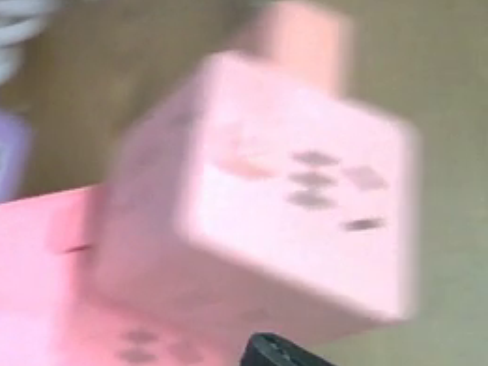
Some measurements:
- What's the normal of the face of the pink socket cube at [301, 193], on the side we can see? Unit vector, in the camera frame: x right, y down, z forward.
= [0.54, -0.38, -0.75]
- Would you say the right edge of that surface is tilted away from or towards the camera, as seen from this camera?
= Away.
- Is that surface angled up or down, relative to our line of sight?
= Up.
